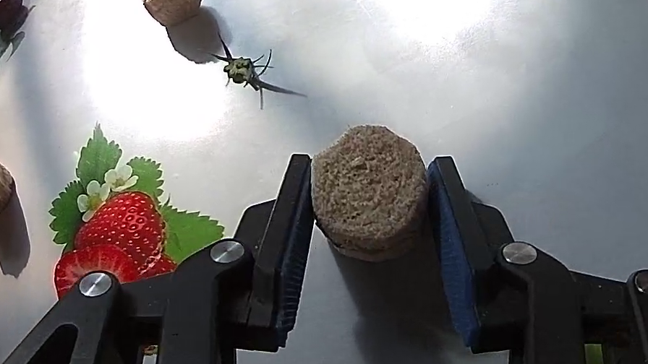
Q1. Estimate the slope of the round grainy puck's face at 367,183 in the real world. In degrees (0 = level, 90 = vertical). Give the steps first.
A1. Normal (right, down, forward): [-0.20, -0.27, -0.94]
Up: [-0.23, -0.38, -0.90]
Result: 7°.

